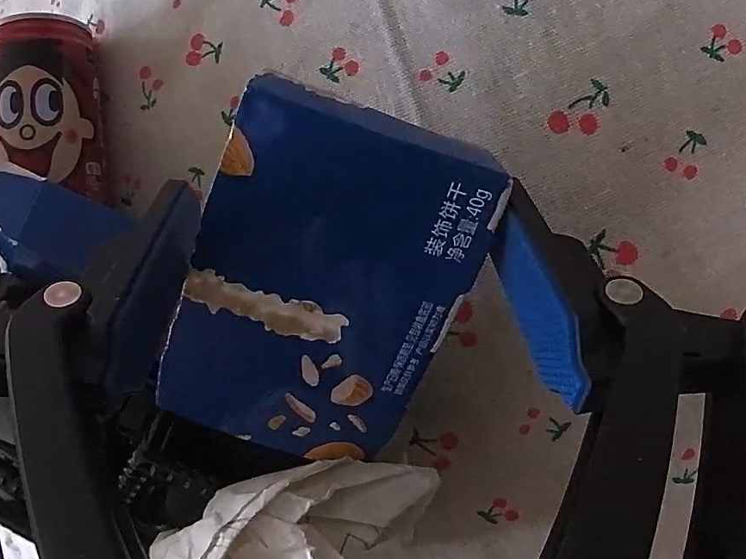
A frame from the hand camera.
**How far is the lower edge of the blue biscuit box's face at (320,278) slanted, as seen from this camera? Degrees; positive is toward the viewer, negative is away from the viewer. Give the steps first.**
Normal (right, down, forward): [0.09, 0.35, -0.93]
Result: -20

